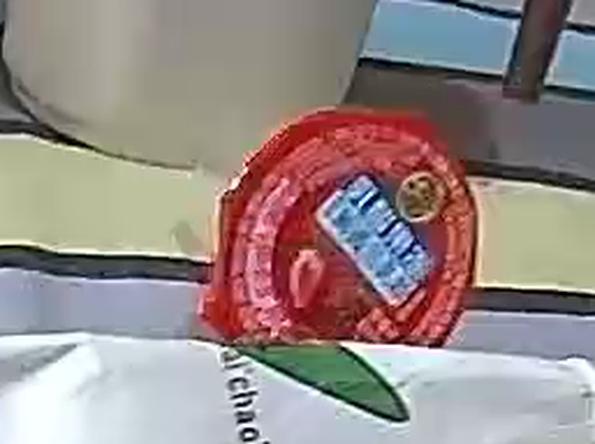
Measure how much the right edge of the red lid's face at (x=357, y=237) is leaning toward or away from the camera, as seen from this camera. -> away from the camera by 29°
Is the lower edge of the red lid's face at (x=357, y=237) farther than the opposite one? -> yes
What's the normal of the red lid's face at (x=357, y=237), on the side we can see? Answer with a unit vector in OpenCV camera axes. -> [0.45, 0.16, -0.88]
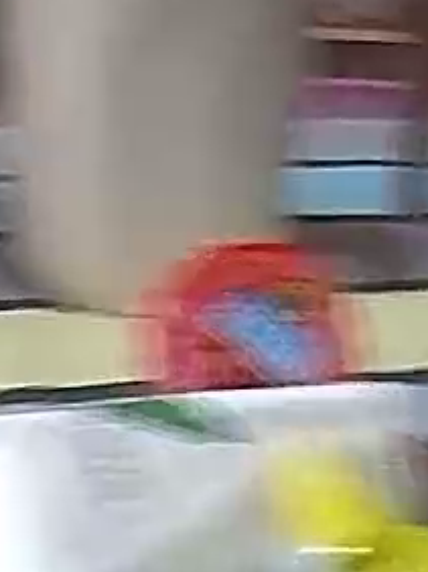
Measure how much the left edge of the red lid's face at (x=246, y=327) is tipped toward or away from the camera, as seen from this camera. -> toward the camera by 21°
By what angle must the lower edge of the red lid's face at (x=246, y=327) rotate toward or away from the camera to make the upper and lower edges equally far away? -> 0°
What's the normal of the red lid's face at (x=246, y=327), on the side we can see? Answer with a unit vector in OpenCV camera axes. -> [0.33, -0.03, -0.94]
